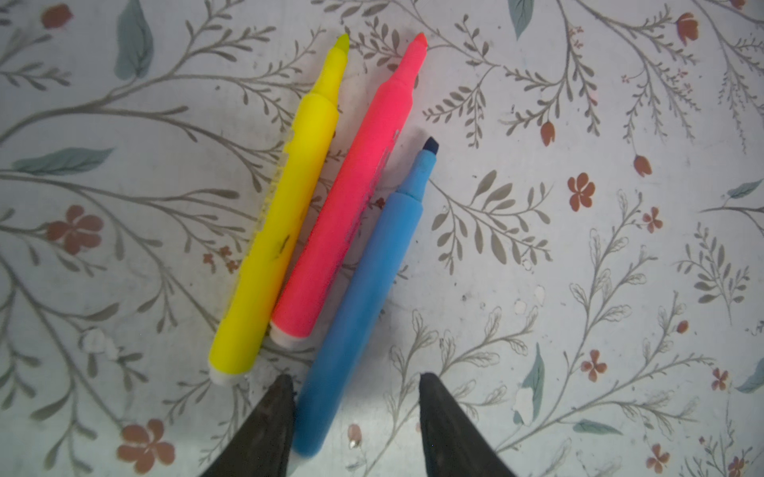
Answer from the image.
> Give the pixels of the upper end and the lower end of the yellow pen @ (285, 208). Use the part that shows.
(345, 33) and (224, 385)
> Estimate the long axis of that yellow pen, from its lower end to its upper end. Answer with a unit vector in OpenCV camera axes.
(0.32, -0.94, 0.09)
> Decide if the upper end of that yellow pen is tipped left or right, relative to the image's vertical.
right
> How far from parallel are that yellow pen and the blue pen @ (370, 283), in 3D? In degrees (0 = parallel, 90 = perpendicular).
8 degrees
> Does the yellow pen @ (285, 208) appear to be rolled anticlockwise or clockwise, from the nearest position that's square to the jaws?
clockwise
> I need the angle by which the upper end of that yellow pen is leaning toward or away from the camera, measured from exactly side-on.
away by 6 degrees
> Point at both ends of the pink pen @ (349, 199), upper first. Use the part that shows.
(422, 33) and (282, 347)
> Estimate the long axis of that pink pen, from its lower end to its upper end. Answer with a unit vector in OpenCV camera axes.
(0.41, -0.90, 0.11)
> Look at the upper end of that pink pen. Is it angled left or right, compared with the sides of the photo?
right
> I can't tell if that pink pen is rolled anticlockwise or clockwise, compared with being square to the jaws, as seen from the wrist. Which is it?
clockwise
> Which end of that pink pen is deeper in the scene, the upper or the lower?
upper
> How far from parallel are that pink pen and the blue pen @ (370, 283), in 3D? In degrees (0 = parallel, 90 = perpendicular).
3 degrees
